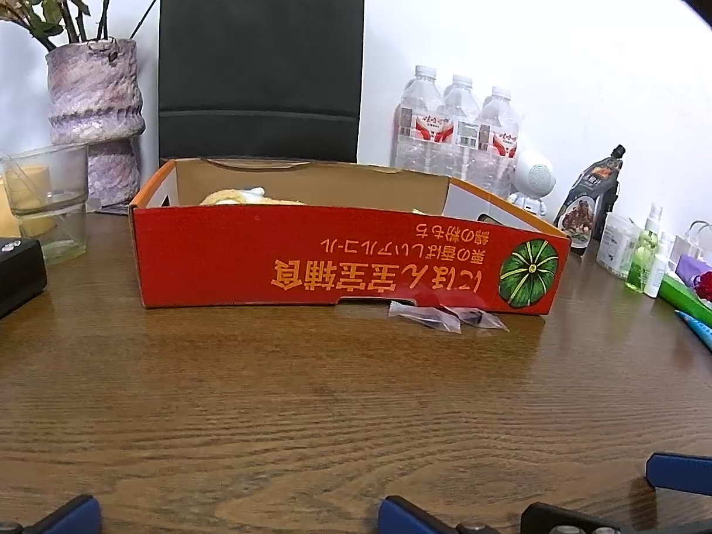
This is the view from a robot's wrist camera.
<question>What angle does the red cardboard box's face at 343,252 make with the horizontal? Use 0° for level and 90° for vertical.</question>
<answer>87 degrees</answer>
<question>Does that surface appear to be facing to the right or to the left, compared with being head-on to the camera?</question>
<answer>right</answer>
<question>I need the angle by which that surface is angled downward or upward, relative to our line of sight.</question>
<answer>down by 24 degrees</answer>
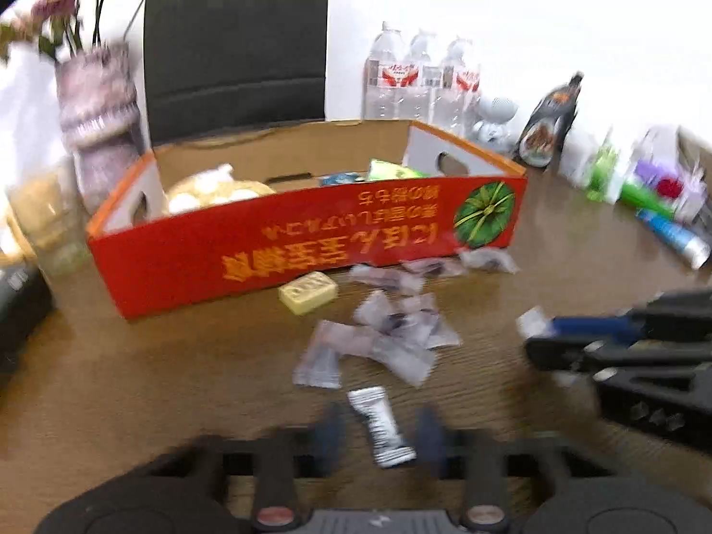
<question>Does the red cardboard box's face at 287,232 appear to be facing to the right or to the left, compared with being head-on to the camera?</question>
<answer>right</answer>
